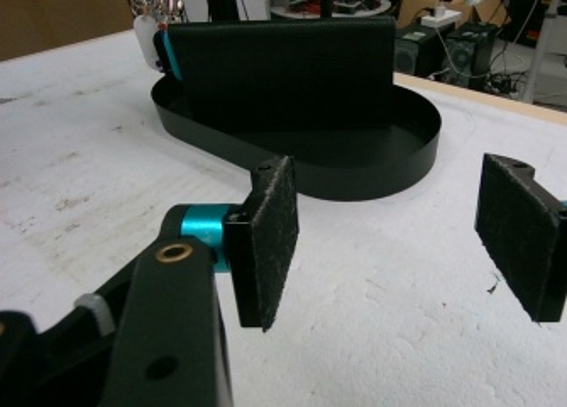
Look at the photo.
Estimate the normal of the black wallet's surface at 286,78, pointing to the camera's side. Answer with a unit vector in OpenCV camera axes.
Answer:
[-0.12, 0.61, -0.78]
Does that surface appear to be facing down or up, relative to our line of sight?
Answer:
Down
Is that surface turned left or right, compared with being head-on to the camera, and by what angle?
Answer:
8° left
